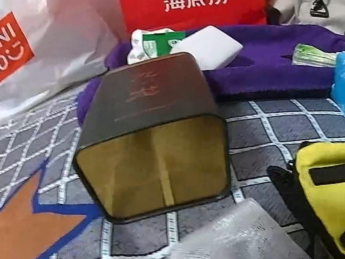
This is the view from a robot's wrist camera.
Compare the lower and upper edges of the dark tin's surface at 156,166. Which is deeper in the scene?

lower

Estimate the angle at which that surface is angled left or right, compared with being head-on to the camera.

right by 4 degrees

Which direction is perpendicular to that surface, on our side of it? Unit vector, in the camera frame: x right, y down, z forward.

(0.08, 0.52, -0.85)

